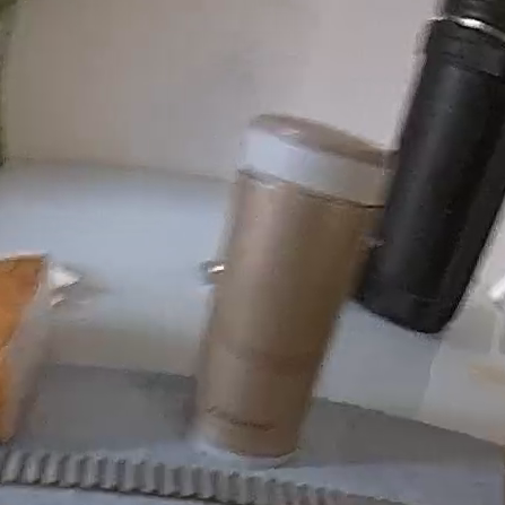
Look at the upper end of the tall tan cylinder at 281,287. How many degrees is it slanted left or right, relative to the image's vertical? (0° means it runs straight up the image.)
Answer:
right by 15 deg
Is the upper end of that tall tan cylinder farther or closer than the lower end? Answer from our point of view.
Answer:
closer
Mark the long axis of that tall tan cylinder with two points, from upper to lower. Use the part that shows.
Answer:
322,124 and 237,453
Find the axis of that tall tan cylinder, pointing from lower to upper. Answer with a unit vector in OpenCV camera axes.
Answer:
[0.22, -0.93, -0.30]
